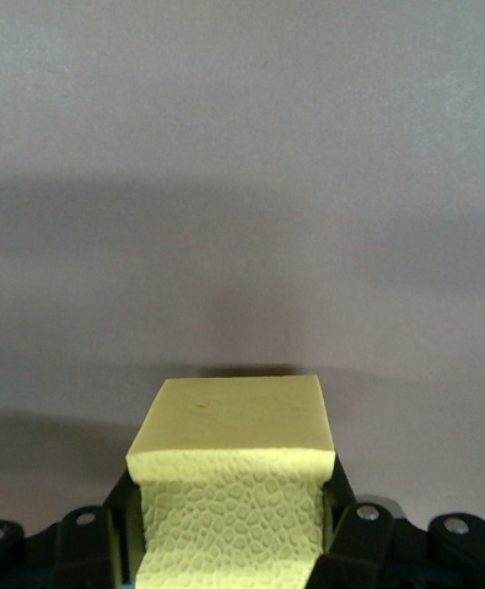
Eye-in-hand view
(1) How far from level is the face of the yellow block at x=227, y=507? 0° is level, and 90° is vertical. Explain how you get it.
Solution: Normal (right, down, forward): (-0.05, 0.01, -1.00)
Up: (-0.10, 0.26, -0.96)
Result: 15°
